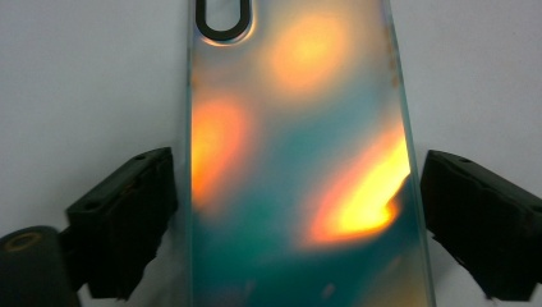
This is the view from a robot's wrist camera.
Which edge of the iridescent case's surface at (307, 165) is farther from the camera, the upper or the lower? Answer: the upper edge
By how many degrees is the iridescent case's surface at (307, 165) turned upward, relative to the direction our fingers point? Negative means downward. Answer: 28
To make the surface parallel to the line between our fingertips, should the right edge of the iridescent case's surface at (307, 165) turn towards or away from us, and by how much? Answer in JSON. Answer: {"turn": "away", "degrees": 1}
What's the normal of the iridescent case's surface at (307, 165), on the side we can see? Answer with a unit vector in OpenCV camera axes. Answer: (-0.02, -0.19, -0.98)
